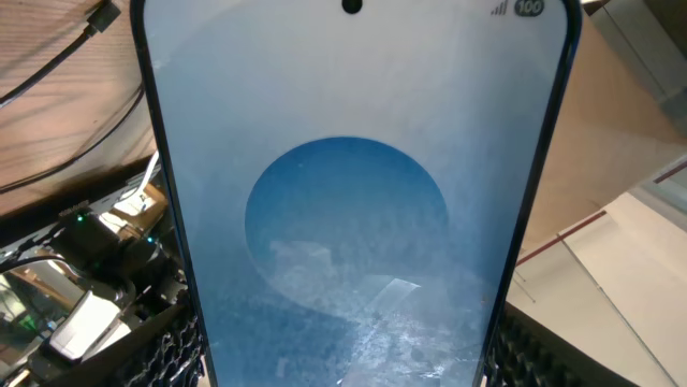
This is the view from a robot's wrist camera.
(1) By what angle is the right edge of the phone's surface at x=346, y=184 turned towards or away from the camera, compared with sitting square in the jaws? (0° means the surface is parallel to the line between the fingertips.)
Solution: towards the camera by 2°
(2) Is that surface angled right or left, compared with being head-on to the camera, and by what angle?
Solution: left by 3°
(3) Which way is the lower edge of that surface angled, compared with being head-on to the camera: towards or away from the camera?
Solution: away from the camera
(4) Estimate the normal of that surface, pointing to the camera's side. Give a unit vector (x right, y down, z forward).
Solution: x=-0.05, y=0.37, z=-0.93
